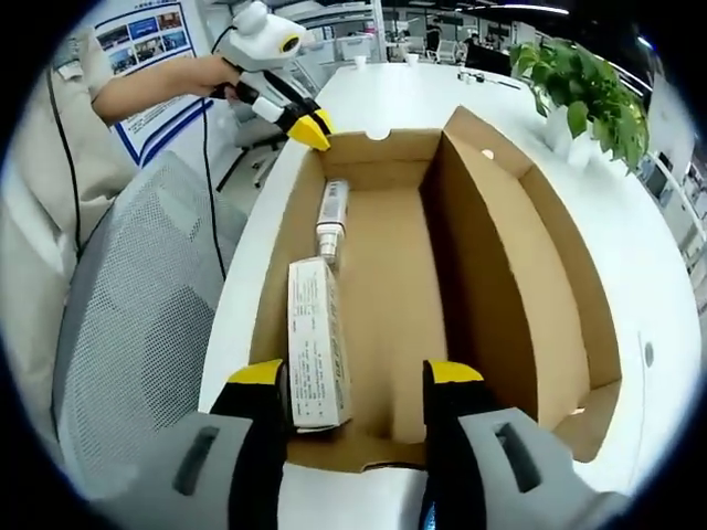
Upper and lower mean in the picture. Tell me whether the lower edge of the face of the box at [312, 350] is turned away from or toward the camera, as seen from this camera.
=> Toward.
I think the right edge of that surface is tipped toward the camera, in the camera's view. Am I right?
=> Yes.
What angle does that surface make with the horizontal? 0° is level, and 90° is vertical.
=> 2 degrees.
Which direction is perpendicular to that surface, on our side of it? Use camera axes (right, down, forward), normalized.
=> (-0.10, -0.55, -0.83)
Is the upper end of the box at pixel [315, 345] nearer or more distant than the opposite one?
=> More distant.
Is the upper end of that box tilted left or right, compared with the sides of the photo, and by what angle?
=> Left by 4 degrees.
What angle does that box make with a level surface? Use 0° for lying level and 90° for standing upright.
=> 1 degree.
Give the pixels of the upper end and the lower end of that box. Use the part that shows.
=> [311, 257] and [324, 431]
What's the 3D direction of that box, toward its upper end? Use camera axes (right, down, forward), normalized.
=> (-0.12, -0.83, 0.55)
